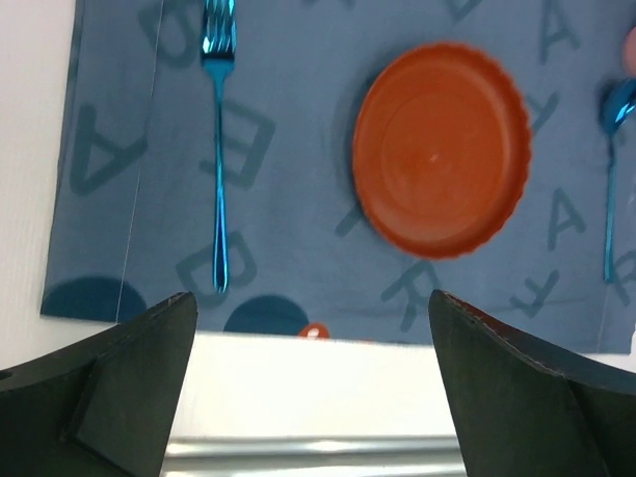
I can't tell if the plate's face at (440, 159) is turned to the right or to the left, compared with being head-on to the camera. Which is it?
right
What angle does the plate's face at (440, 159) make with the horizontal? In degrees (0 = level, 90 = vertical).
1°
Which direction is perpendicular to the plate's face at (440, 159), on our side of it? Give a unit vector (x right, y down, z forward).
[0.31, 0.13, -0.94]
